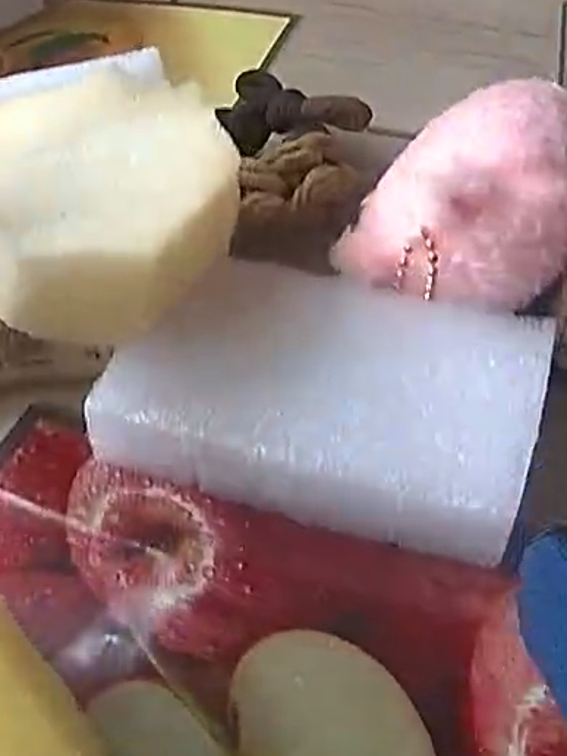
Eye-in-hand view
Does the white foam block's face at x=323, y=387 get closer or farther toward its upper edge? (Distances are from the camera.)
Farther
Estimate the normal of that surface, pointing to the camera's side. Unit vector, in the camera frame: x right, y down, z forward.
[-0.05, -0.58, -0.82]
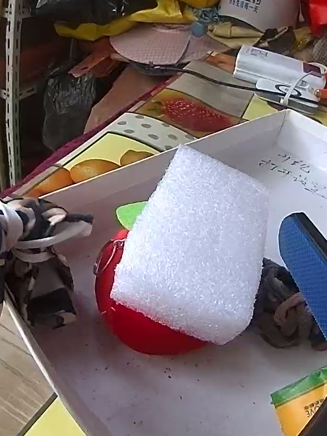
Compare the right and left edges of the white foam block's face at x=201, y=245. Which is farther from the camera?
The right edge
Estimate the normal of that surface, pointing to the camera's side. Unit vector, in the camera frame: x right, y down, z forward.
[0.28, -0.61, -0.74]
